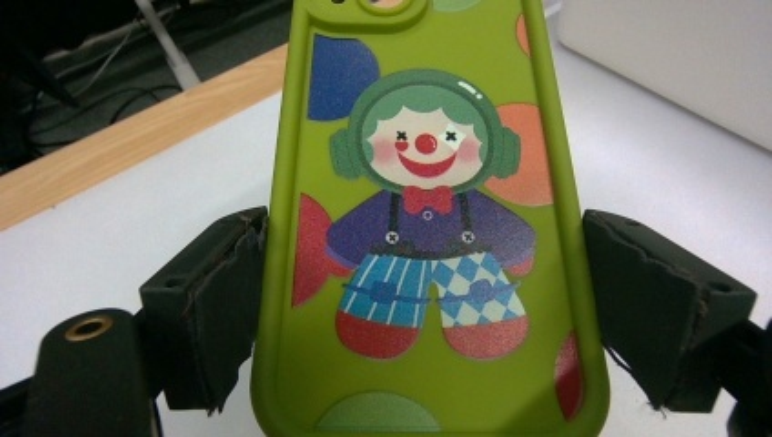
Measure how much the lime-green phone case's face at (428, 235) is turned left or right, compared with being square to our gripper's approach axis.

2 deg right

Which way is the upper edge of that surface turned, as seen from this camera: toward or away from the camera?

away from the camera

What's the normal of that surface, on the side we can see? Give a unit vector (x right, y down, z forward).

(0.02, -0.33, -0.94)

